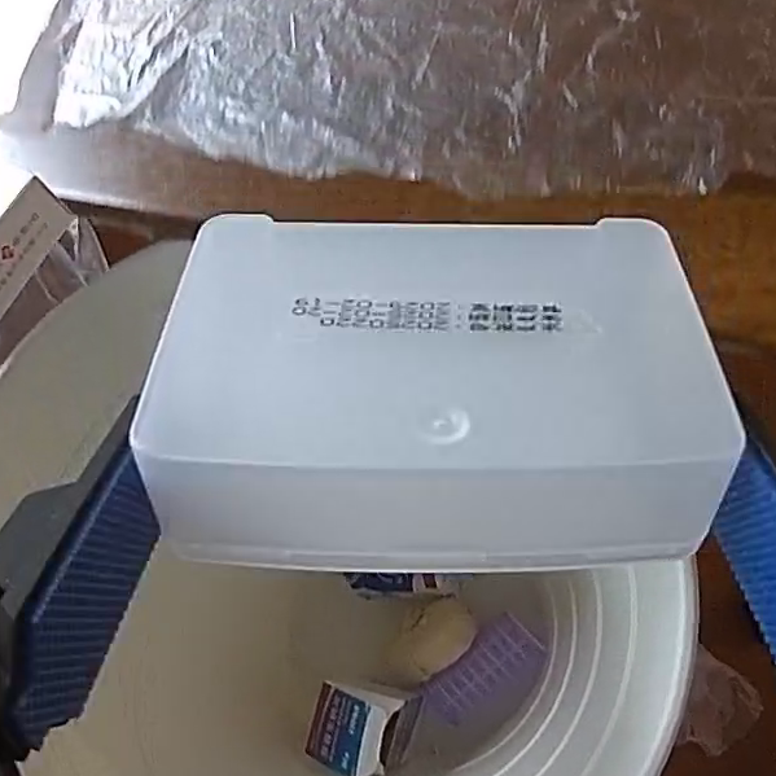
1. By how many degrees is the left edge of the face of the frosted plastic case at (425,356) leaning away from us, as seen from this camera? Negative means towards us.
1
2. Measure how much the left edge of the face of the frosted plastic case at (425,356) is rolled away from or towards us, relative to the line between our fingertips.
0°
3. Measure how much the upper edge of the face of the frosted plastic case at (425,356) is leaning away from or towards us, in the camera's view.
37° away from us
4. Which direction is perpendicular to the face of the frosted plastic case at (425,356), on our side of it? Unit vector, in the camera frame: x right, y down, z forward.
x=-0.05, y=-0.57, z=-0.82
